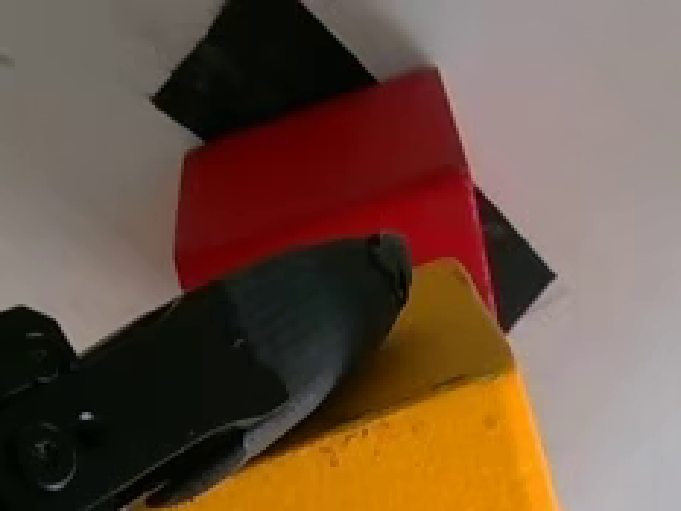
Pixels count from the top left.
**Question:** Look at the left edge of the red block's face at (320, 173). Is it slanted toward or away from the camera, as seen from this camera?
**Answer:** away

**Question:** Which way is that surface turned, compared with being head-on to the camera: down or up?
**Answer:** up

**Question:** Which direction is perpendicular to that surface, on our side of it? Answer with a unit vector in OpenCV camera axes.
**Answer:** x=-0.25, y=-0.86, z=-0.44

